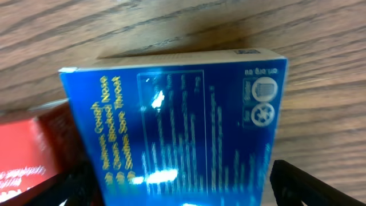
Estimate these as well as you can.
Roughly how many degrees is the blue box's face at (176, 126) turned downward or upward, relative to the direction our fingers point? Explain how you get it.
Normal (right, down, forward): (-0.03, 0.34, -0.94)
Fingers: (0.00, -0.42, 0.91)
Result: 5 degrees up.
